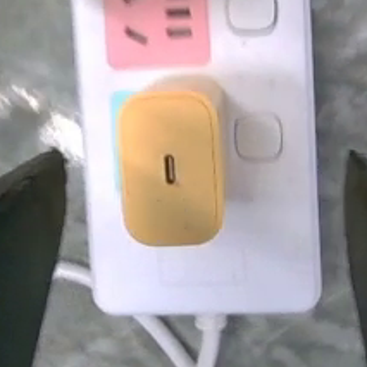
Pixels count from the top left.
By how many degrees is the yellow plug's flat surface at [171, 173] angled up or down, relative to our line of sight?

13 degrees down

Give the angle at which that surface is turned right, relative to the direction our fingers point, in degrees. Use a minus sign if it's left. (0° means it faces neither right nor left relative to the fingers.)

-6

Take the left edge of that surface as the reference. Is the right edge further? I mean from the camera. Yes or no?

no

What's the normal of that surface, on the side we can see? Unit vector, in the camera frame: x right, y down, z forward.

x=-0.14, y=0.23, z=-0.96

